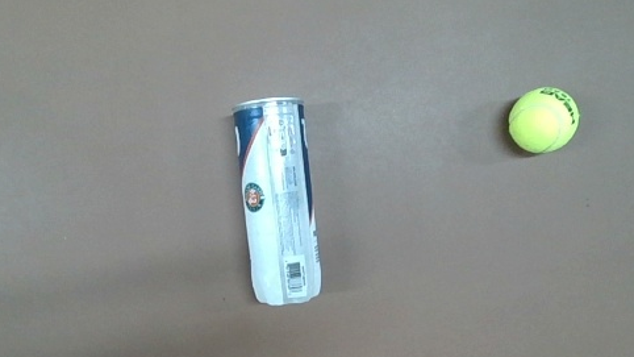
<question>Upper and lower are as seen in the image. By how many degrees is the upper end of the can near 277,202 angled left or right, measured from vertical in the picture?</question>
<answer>6° left</answer>
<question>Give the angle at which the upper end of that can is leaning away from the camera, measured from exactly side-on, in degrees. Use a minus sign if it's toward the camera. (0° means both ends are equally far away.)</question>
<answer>-4</answer>
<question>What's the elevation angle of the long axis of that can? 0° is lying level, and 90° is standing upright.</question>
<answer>0°</answer>
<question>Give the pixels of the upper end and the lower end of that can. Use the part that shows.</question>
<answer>265,98 and 288,303</answer>
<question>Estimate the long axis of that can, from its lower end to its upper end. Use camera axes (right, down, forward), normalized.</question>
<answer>[-0.10, -0.99, -0.04]</answer>
